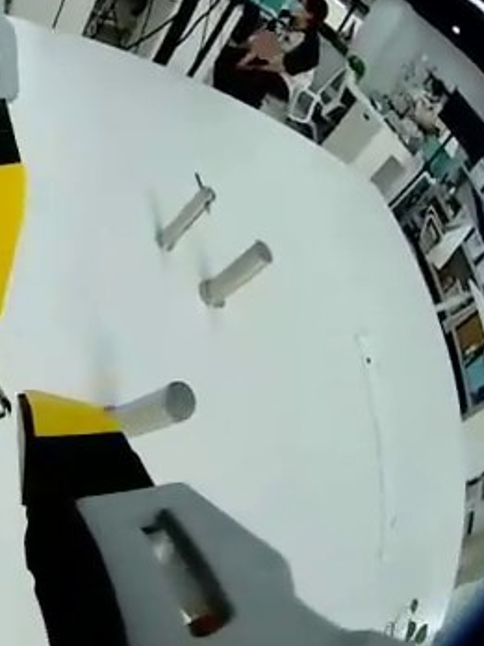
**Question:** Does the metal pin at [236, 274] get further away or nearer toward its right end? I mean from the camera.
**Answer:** nearer

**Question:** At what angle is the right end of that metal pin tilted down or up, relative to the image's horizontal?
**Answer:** up by 40°

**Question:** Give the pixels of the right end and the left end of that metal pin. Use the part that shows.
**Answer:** [268, 247] and [203, 301]

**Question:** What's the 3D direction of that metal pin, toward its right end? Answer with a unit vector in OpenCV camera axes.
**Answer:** [0.70, -0.42, -0.58]

